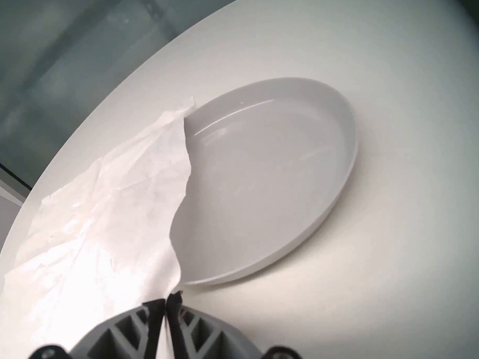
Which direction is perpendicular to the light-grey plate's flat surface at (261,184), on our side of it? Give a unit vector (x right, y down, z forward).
[-0.43, -0.65, -0.62]
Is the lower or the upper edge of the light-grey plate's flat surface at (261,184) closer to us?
The lower edge
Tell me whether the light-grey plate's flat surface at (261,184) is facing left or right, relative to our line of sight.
Left
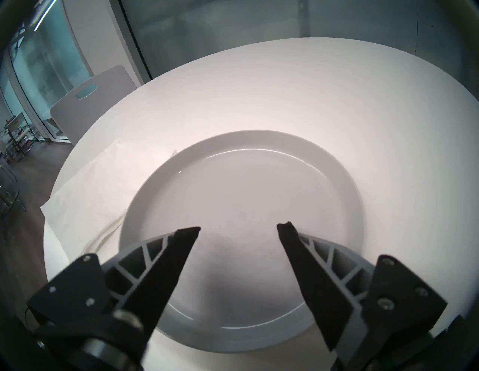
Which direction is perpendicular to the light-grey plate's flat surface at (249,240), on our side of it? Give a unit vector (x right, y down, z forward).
[-0.20, -0.64, -0.74]
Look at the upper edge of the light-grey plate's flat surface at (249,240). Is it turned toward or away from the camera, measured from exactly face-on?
Away from the camera
